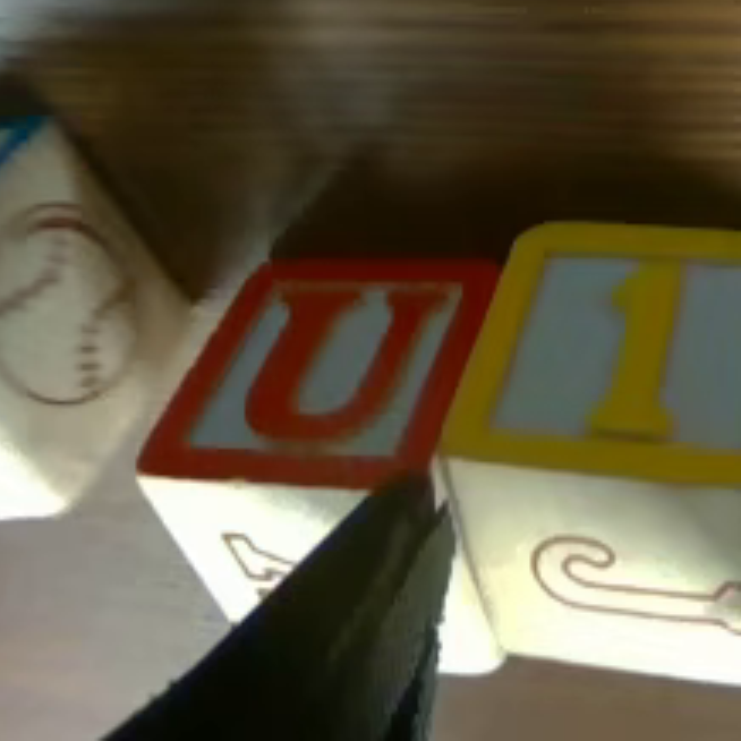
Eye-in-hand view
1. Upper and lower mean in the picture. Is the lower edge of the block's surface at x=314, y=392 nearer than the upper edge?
Yes
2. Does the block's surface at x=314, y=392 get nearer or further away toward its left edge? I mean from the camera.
Further away
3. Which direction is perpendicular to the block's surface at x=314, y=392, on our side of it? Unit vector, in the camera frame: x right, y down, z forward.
x=-0.29, y=-0.66, z=-0.69
